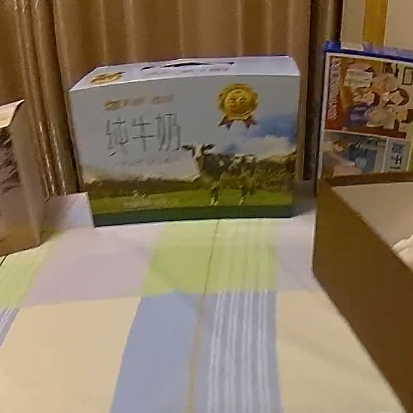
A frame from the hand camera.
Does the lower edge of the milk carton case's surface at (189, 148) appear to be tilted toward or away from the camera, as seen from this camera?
Away from the camera.
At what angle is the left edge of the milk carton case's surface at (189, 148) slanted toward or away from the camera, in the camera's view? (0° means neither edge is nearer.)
6° away from the camera.
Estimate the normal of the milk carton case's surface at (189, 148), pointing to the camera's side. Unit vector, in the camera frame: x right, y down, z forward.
x=-0.06, y=0.45, z=-0.89
